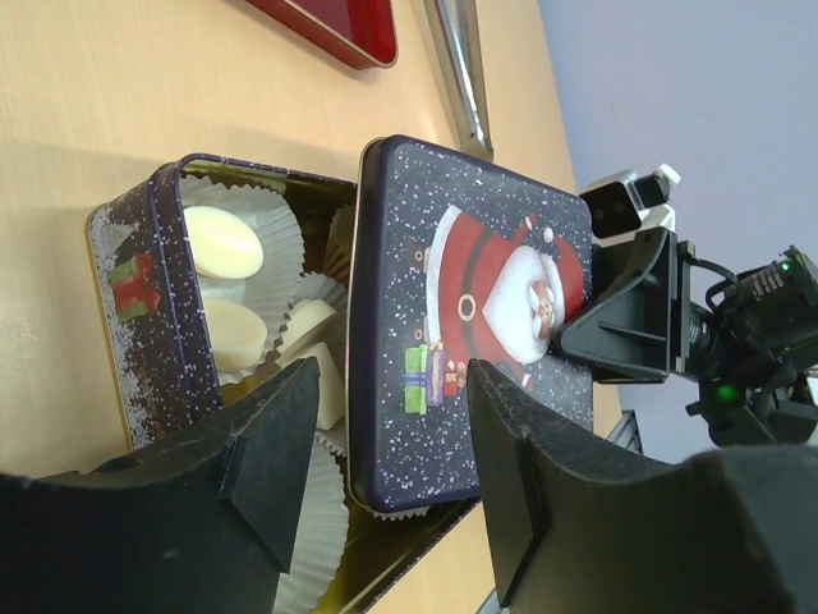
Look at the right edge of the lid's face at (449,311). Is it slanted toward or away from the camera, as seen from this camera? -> Away.
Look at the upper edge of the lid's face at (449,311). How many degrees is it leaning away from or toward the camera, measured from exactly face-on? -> 5 degrees away.
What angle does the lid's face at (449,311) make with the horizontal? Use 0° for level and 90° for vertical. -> 18 degrees.
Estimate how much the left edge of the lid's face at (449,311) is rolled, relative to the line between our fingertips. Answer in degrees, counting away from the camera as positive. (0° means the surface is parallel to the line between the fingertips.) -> -40
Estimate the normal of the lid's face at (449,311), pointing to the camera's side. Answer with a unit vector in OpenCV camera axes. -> (0.63, -0.08, -0.77)
